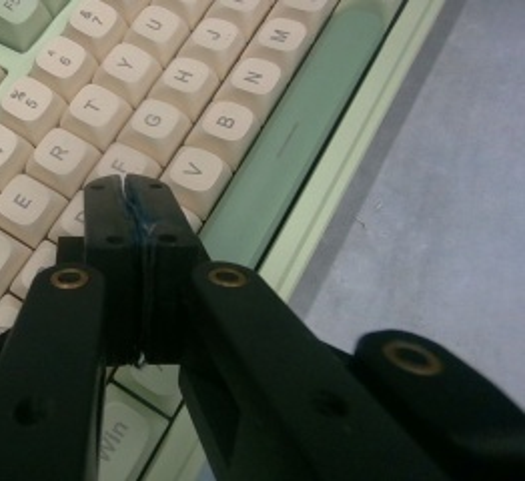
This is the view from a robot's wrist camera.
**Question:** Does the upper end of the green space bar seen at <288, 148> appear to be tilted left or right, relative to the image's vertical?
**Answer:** Right.

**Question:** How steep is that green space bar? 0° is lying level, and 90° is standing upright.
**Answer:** 0°.

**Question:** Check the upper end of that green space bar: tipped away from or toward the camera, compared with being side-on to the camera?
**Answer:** Away from the camera.

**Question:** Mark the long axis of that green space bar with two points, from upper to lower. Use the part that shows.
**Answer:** <369, 5> and <223, 263>

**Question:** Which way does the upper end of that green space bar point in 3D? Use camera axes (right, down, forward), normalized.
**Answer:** [0.42, -0.81, 0.42]

